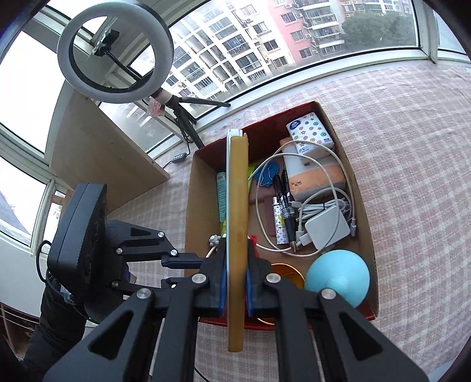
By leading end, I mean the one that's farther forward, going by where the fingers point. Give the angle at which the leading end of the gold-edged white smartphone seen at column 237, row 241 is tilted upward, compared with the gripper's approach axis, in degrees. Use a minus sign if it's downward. 72
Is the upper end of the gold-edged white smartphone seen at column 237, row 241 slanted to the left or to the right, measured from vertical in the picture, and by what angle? Right by 1°
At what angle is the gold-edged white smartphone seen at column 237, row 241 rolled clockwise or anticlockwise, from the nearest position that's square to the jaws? Clockwise by 1°
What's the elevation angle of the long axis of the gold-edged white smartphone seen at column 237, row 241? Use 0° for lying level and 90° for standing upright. 19°
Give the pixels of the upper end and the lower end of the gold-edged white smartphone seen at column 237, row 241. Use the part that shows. column 238, row 129 and column 234, row 352
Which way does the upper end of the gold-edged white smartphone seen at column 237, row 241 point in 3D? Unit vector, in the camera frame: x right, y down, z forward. x=0.02, y=-1.00, z=0.07
